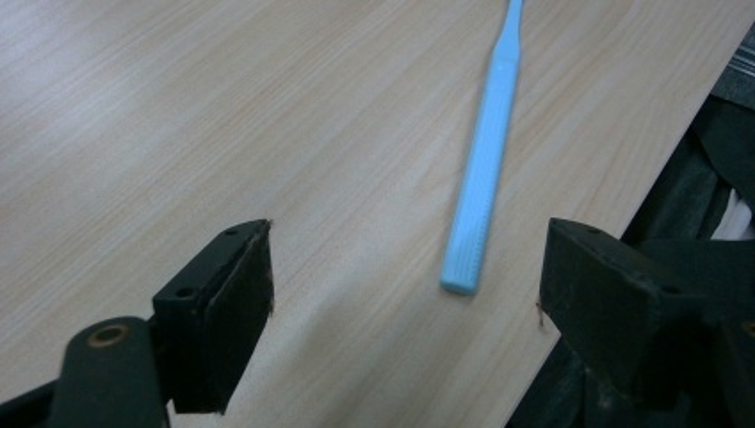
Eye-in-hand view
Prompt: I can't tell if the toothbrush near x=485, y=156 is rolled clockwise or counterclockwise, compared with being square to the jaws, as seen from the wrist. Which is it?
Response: CW

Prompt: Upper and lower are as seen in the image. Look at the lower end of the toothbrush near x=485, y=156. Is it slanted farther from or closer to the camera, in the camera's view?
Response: Closer

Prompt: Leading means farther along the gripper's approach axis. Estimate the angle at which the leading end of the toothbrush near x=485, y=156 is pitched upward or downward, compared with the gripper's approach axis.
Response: Up by 49°

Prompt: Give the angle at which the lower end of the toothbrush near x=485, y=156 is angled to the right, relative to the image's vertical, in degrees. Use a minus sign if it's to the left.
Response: -12

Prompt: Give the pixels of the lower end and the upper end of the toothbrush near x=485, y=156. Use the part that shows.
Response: x=456, y=292 and x=518, y=0

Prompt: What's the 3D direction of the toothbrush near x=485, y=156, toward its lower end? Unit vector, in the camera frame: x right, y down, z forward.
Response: [-0.28, 0.88, -0.39]

